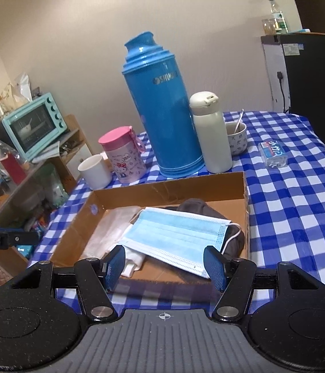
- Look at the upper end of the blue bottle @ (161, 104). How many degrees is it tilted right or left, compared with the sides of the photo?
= left by 18 deg
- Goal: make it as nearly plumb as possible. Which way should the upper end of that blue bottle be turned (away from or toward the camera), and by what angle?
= turn it toward the camera by 3 deg
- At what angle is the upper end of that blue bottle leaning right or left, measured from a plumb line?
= right by 2 deg
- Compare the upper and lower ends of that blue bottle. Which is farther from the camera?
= lower
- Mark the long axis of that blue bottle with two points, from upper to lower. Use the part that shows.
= (138, 34) and (183, 176)
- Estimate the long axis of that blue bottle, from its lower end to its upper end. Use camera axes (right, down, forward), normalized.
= (-0.29, -0.81, -0.52)
